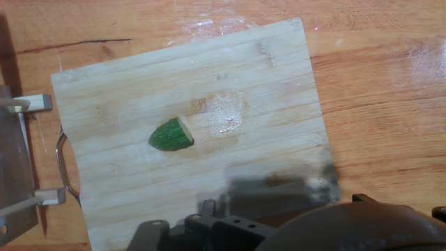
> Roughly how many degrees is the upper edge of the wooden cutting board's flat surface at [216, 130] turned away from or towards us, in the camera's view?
2° towards us
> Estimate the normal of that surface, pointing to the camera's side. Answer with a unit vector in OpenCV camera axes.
(-0.02, 0.02, -1.00)
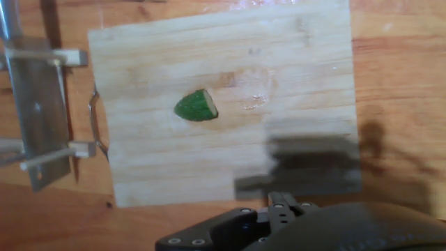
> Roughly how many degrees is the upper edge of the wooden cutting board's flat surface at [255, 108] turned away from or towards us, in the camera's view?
5° towards us
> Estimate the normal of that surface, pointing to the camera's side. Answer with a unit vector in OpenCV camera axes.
(-0.14, 0.13, -0.98)
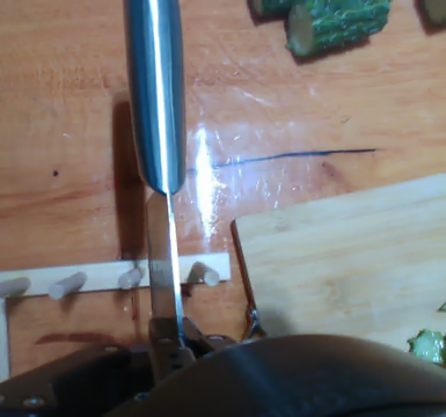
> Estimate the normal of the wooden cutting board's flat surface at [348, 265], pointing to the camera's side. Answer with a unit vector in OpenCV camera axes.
(0.10, -0.09, -0.99)
